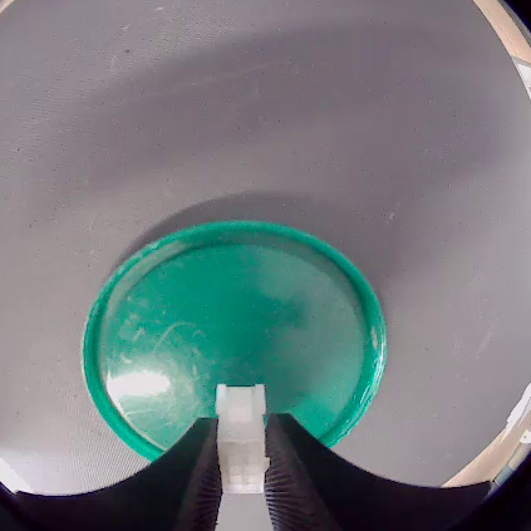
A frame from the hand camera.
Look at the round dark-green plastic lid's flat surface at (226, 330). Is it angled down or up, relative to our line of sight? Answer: down
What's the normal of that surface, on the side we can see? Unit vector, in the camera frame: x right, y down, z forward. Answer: (0.19, 0.18, -0.96)
